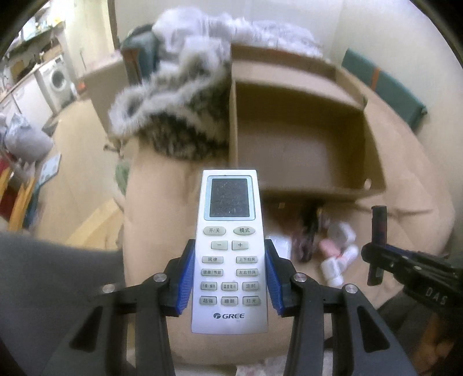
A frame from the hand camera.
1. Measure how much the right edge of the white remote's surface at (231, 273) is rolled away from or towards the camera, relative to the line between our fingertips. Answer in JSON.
{"direction": "away", "degrees": 1}
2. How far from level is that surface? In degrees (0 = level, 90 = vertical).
1°
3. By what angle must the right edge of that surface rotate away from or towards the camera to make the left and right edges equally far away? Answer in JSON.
{"turn": "towards", "degrees": 3}
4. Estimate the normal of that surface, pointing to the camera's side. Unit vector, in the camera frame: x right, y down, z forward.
x=0.05, y=-0.56, z=-0.82
